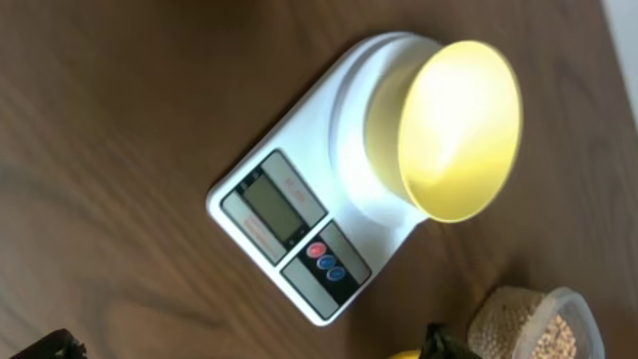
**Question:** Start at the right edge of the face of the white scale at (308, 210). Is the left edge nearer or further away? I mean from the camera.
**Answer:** Nearer

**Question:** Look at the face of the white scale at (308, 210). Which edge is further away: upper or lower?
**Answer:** Lower

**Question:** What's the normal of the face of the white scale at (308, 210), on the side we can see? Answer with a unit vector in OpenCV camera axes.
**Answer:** (0.53, 0.23, -0.82)

